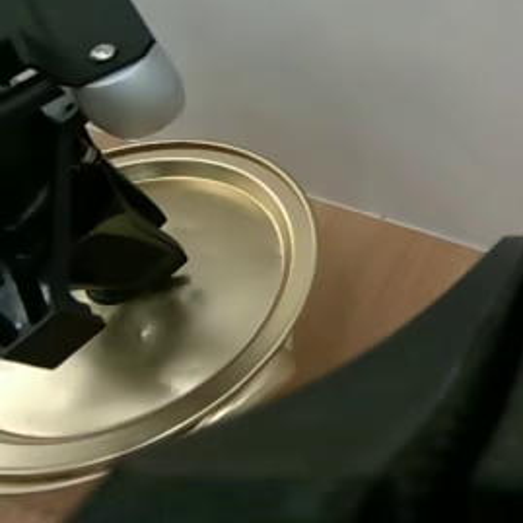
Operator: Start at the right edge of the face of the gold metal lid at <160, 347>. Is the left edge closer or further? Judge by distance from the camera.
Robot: further
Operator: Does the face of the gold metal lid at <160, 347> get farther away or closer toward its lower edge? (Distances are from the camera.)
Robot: closer
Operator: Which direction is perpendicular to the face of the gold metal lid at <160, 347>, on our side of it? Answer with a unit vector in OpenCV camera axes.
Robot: x=-0.21, y=-0.58, z=-0.79
